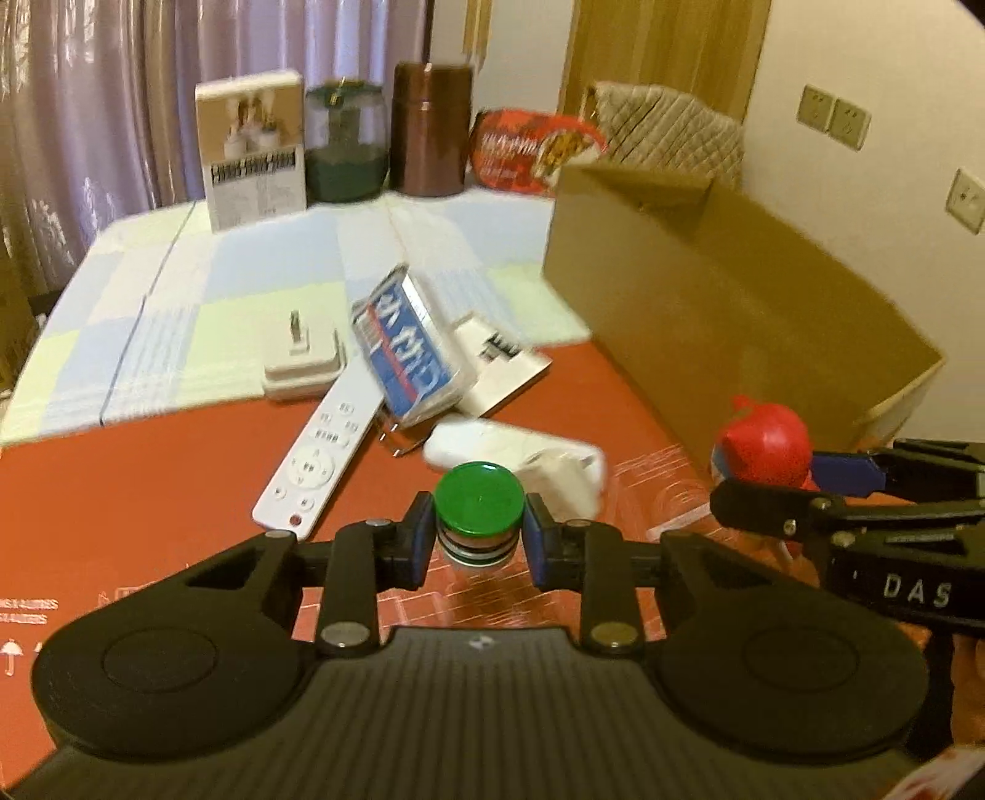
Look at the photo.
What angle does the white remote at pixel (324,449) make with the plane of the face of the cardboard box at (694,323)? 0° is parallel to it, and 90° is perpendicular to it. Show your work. Ends: upper (374,364); lower (277,535)
Axis, lower to upper (right, down, forward): [0.25, -0.72, 0.65]
Other normal: [-0.92, 0.22, -0.31]
Result: 36 deg
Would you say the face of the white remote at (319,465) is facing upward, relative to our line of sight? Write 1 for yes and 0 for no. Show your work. Normal (right, down, forward): [0.09, -0.65, -0.75]
Result: 1
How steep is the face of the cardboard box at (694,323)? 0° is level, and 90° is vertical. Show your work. Normal (right, down, forward): [-0.92, 0.22, -0.31]
Up: [0.13, -0.69, -0.71]
Result: 87 deg
